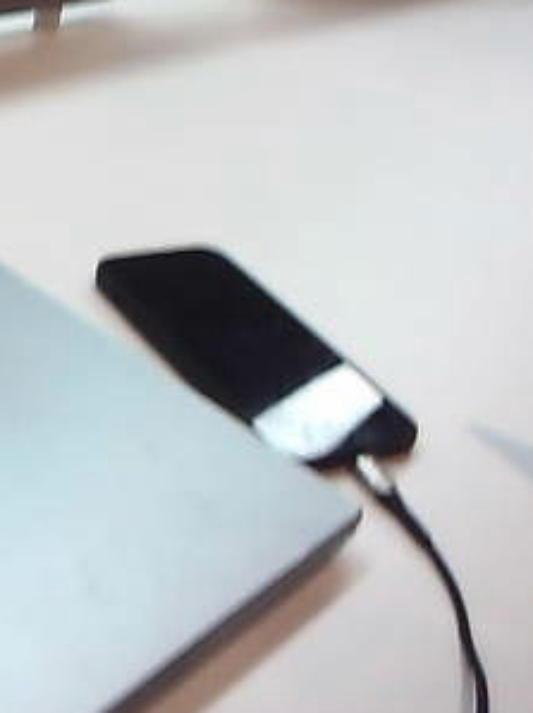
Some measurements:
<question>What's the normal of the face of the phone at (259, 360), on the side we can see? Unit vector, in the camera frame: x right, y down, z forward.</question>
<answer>(0.26, -0.81, -0.53)</answer>
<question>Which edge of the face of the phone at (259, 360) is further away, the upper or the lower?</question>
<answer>the upper edge</answer>
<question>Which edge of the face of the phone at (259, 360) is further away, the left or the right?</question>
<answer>the right edge</answer>
